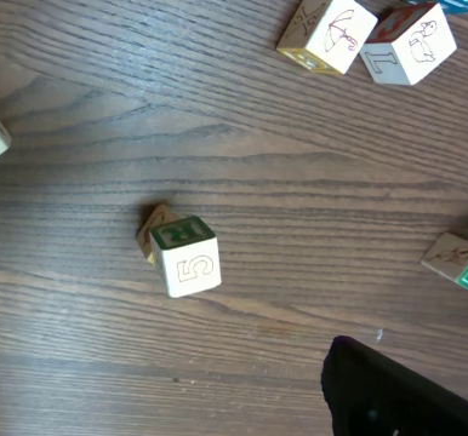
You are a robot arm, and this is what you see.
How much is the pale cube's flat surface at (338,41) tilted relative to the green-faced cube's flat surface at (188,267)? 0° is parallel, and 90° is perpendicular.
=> 3°
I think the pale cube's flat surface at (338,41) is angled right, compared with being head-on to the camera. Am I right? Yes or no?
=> yes
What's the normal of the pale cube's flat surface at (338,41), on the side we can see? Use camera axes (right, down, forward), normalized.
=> x=0.41, y=0.40, z=-0.82
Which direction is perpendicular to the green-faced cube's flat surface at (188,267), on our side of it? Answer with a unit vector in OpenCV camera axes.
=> x=0.42, y=0.36, z=-0.83
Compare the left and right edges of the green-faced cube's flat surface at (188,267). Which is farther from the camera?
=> right
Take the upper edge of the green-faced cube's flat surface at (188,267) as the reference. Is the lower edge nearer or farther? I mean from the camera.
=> farther
